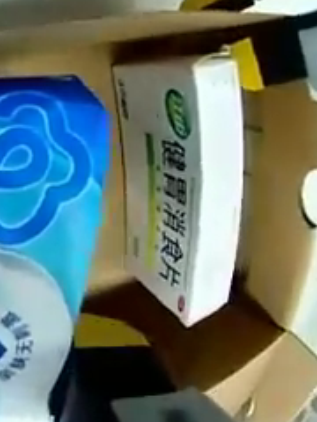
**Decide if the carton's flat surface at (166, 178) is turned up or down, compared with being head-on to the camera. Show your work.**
Normal (right, down, forward): x=-0.79, y=0.26, z=-0.55
Result: Down.

